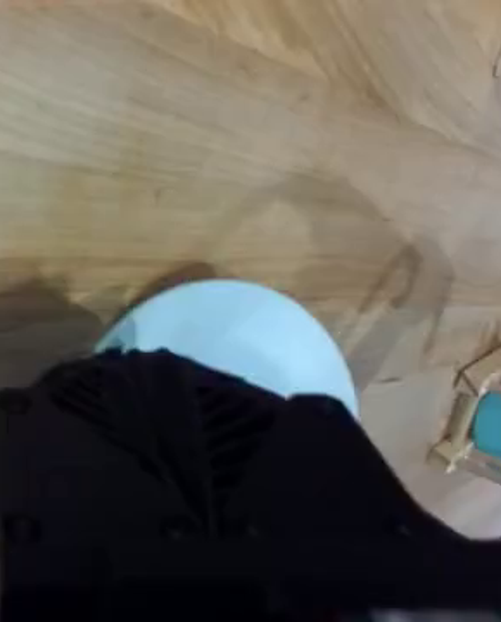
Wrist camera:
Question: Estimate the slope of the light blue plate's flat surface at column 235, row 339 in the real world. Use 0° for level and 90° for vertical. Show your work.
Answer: Normal (right, down, forward): x=0.55, y=0.07, z=-0.83
Up: x=0.83, y=0.32, z=-0.46
Result: 31°

